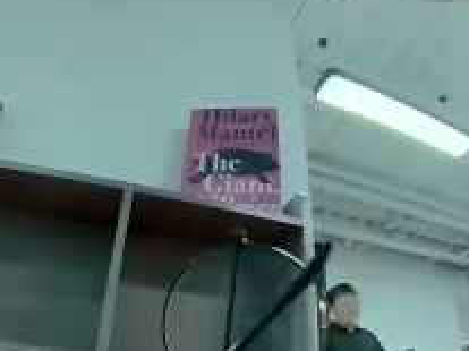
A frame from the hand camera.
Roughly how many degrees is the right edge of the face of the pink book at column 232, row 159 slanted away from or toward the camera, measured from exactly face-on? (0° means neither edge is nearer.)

3 deg toward the camera

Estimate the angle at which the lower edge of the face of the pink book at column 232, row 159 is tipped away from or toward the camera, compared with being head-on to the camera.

39 deg toward the camera

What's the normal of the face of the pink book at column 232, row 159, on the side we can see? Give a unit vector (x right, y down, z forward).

[-0.04, -0.59, -0.81]

